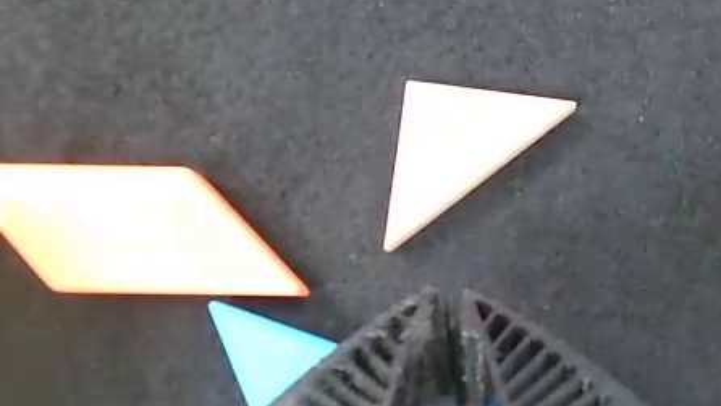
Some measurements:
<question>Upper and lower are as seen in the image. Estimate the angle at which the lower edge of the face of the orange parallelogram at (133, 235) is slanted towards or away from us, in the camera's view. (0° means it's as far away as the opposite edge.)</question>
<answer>towards by 5 degrees</answer>
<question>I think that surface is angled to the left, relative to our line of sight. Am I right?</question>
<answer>yes</answer>
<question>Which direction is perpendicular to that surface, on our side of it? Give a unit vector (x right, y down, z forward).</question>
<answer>(-0.19, -0.12, -0.97)</answer>
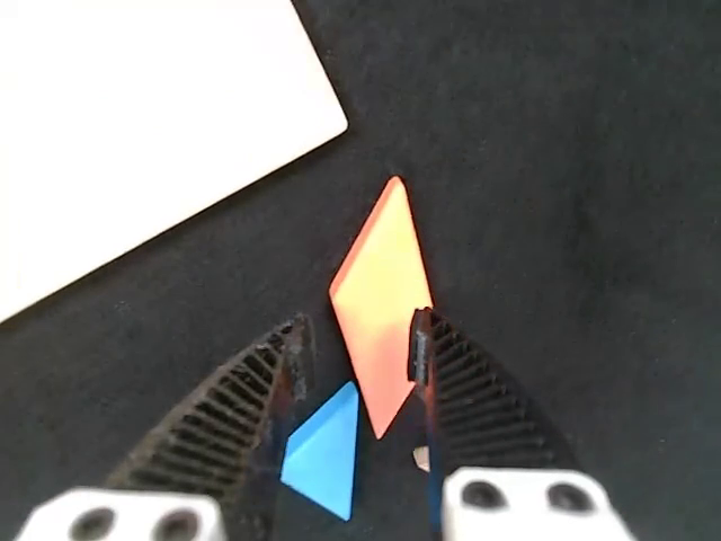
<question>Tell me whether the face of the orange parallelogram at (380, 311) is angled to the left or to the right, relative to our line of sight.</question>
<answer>right</answer>
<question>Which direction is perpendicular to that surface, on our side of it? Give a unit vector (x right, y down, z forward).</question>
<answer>(0.18, 0.37, -0.91)</answer>
